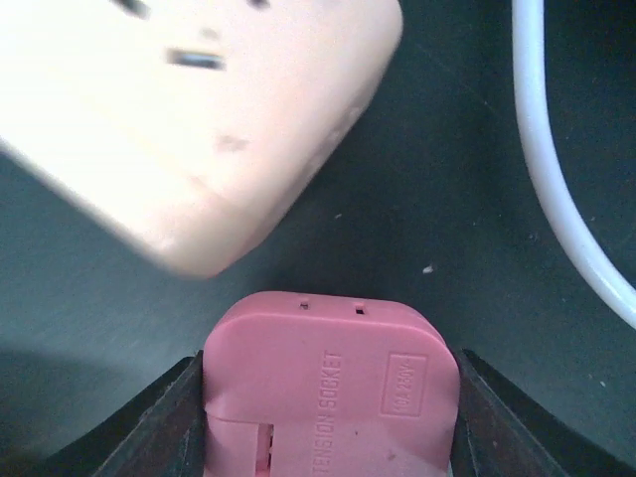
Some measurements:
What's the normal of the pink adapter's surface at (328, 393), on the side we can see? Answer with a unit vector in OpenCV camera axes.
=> x=0.01, y=0.10, z=-0.99
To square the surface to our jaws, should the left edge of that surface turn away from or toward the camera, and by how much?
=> Turn it 1° away from the camera
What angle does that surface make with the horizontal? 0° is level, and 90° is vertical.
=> 1°
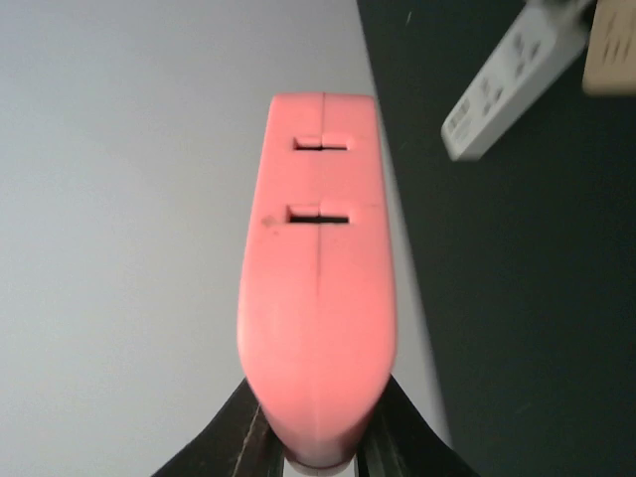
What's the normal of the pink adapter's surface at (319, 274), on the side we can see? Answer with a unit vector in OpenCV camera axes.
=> x=0.03, y=-0.52, z=-0.85
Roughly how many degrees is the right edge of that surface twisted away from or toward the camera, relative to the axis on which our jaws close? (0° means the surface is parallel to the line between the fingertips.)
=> 3° away
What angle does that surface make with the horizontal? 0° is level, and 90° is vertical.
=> 83°
